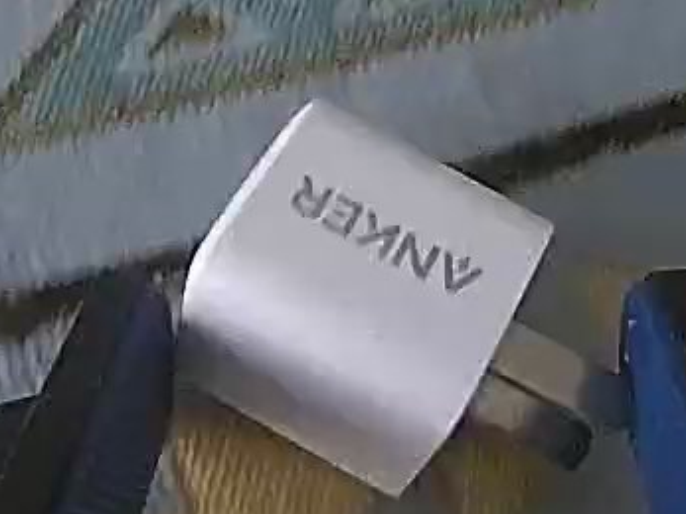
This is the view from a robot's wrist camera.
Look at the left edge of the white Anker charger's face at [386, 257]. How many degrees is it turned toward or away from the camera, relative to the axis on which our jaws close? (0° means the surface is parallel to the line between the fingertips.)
8° toward the camera

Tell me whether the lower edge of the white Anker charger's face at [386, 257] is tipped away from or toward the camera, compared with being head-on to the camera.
toward the camera

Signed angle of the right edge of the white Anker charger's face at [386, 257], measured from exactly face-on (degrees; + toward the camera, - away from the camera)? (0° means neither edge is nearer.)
-10

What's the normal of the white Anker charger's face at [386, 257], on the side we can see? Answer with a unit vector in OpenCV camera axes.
x=0.12, y=-0.41, z=-0.90

